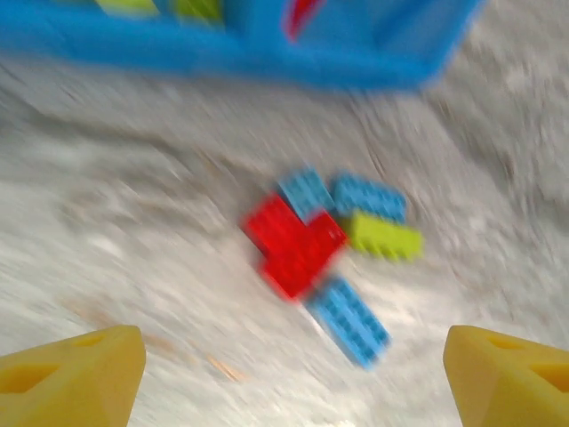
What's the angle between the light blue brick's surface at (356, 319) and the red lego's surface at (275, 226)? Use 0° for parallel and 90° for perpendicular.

2°.

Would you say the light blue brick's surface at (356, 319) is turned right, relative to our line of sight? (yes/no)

Yes.

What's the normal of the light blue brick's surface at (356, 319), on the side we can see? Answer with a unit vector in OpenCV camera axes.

[0.36, -0.16, -0.92]

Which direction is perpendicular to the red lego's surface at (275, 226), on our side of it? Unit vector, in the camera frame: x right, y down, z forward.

[0.34, -0.15, -0.93]

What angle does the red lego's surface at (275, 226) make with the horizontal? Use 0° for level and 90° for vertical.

3°.

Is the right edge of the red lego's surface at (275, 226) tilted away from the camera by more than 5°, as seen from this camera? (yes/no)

Yes.

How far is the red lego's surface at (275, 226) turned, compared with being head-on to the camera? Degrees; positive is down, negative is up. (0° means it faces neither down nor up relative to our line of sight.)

-7

